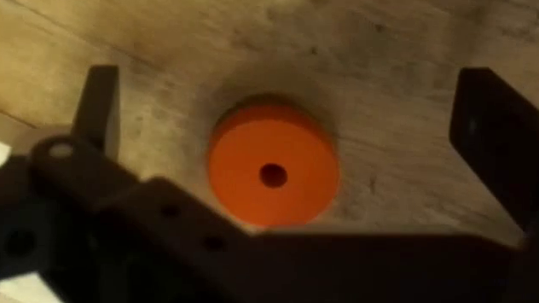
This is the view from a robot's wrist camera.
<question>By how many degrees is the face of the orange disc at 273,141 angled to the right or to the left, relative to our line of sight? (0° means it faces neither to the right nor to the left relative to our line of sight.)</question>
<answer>2 deg to the left</answer>
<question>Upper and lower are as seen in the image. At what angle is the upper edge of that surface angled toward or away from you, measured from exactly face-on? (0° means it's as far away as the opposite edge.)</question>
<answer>28 deg toward me</answer>
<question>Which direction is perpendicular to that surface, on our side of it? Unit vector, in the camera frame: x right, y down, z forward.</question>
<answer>[-0.03, 0.48, -0.88]</answer>
